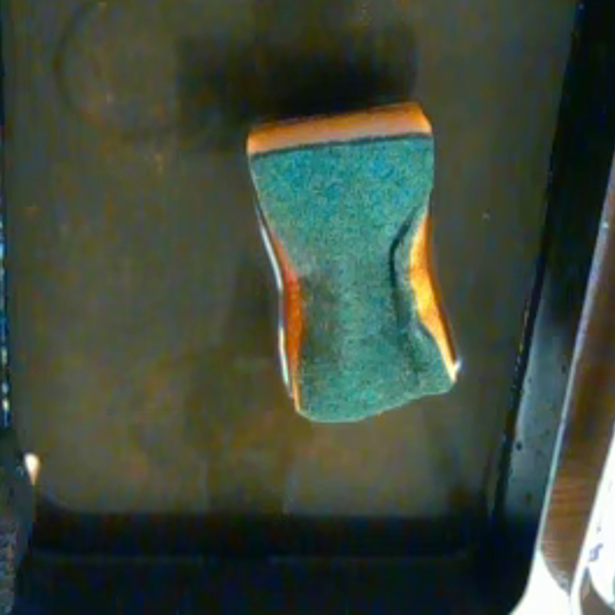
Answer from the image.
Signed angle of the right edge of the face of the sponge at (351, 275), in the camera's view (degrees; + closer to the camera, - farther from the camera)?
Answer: -7
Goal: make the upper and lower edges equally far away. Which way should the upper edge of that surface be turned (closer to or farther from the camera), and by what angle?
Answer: Turn it 23 degrees farther from the camera
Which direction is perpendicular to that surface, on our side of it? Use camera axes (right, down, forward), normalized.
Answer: [0.06, 0.43, -0.90]
